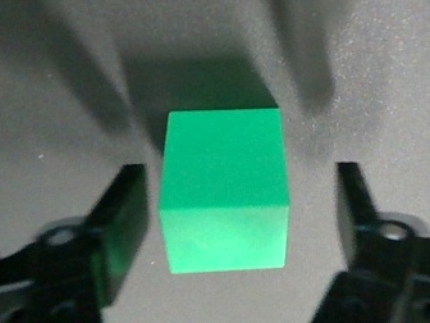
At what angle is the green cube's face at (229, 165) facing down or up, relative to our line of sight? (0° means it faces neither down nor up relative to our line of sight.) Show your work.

Normal (right, down, forward): (-0.06, -0.56, -0.83)
Result: 33° up

